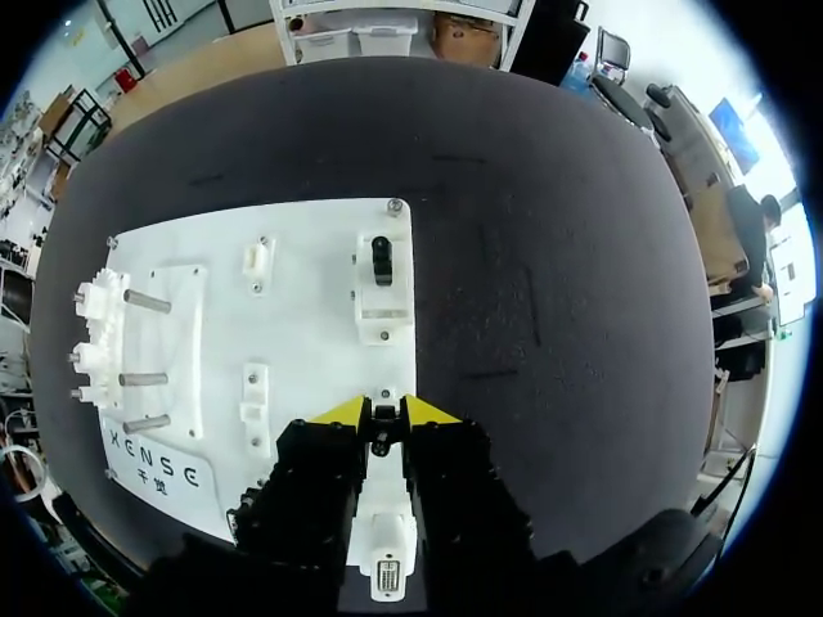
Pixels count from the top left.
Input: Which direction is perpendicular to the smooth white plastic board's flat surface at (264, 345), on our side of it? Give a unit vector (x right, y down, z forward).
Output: [0.10, -0.17, -0.98]
